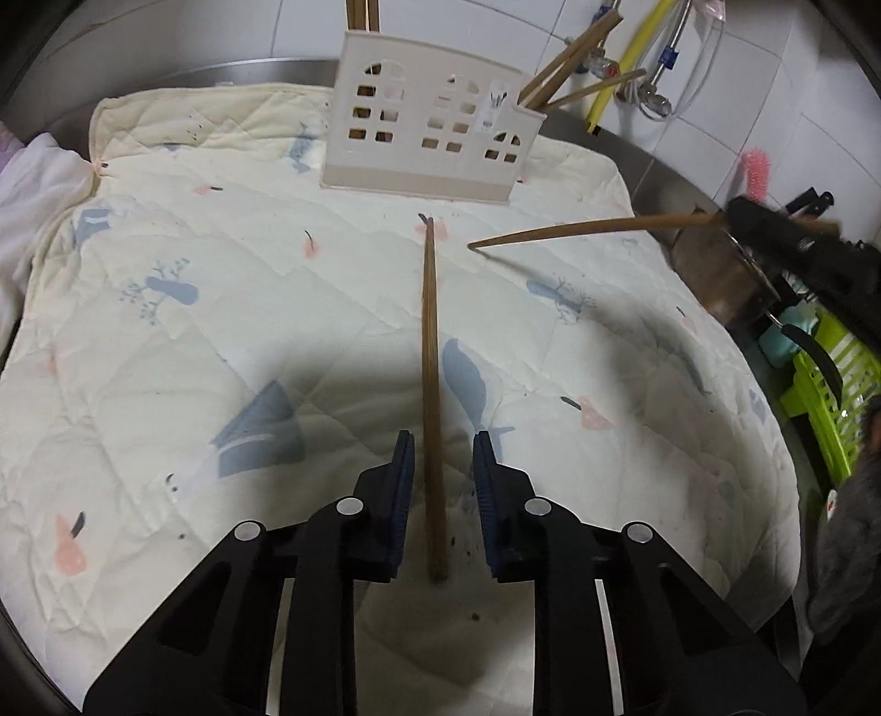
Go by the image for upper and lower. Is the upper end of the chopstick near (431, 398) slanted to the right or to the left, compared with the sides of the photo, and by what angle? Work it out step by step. Ends: upper (428, 214); lower (438, 581)
Result: 2 degrees left
